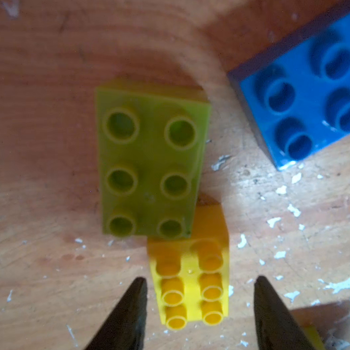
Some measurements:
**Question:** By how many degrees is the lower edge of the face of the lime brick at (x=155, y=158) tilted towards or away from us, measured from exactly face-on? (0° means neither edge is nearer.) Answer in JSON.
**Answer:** {"direction": "away", "degrees": 23}

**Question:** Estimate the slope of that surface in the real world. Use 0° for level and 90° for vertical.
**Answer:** 3°.

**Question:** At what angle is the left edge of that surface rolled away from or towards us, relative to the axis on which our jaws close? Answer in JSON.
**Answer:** {"direction": "towards", "degrees": 6}

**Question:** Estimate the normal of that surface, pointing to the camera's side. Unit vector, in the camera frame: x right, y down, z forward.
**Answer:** [0.01, 0.45, -0.89]

